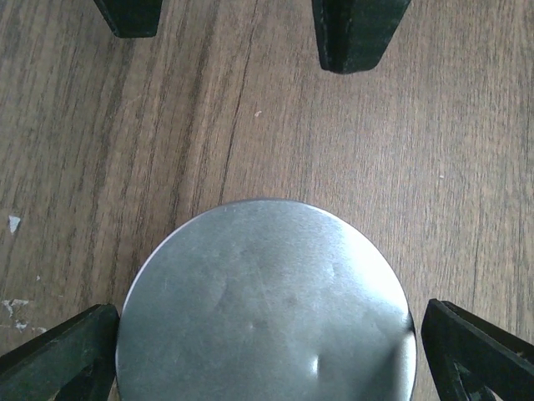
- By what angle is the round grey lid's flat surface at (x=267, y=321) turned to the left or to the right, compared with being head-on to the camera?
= 0 deg
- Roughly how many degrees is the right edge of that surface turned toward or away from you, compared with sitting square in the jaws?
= 1 deg away
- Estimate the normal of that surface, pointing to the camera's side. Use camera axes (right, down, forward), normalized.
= x=0.00, y=-0.18, z=-0.98
